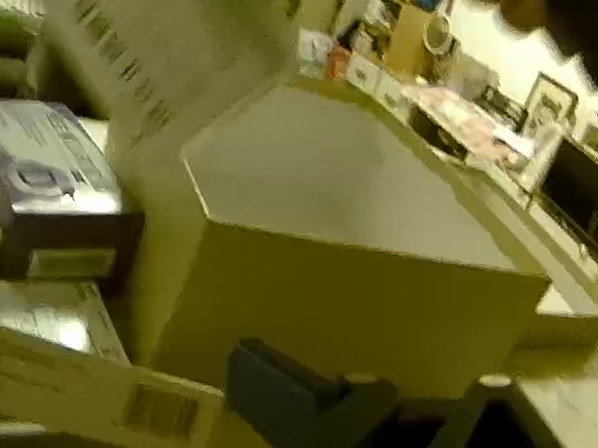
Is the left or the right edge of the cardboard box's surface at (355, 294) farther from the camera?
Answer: right
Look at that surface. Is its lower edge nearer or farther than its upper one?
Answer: farther
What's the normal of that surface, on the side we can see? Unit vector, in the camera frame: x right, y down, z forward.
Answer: x=0.34, y=0.52, z=-0.78
